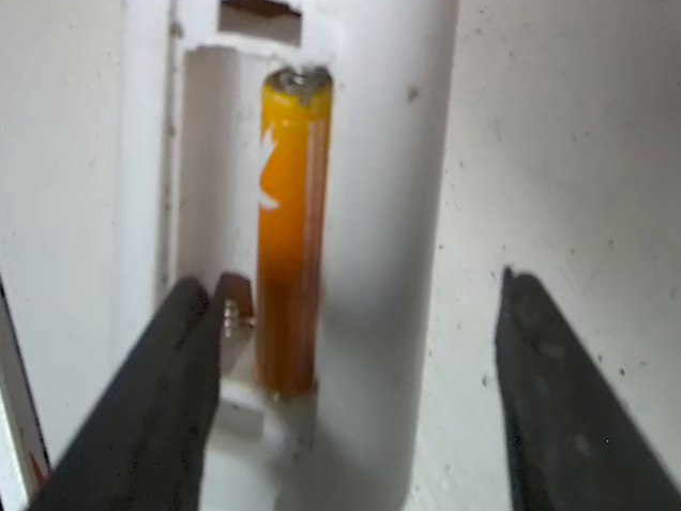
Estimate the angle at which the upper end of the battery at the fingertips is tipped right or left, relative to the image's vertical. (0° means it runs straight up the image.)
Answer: 3° right
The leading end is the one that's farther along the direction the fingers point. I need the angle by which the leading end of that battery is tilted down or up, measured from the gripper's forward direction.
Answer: 69° up
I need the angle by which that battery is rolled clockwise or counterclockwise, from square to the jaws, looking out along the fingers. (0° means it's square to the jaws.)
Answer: 4° clockwise
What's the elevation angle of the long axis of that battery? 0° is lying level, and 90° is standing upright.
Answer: 22°
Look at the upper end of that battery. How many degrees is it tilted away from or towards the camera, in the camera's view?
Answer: 30° towards the camera
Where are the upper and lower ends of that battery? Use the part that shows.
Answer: (299, 66) and (280, 398)
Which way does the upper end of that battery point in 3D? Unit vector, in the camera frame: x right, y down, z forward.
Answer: x=0.06, y=-0.86, z=-0.51
